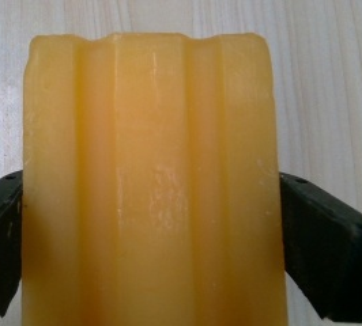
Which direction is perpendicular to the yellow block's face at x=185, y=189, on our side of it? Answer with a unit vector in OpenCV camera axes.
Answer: (0.28, -0.08, -0.96)
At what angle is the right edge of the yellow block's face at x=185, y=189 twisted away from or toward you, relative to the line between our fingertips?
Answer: Away by 4 degrees.
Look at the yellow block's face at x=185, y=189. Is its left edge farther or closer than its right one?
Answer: Closer.
